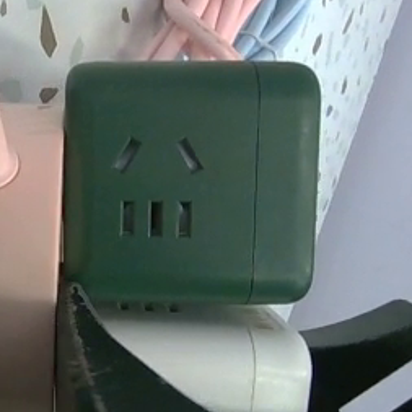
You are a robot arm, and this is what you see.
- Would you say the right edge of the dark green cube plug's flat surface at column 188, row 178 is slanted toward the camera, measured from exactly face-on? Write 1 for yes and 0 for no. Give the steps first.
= Normal (right, down, forward): x=0.20, y=0.03, z=-0.98
Result: 0
